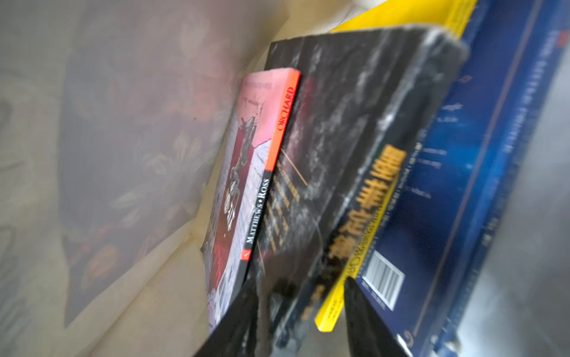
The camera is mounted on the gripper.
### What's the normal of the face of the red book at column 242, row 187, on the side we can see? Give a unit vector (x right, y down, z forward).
[-0.86, -0.14, -0.50]

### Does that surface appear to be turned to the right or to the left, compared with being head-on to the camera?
to the left

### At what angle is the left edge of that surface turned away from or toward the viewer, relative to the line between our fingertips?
away from the viewer by 57 deg

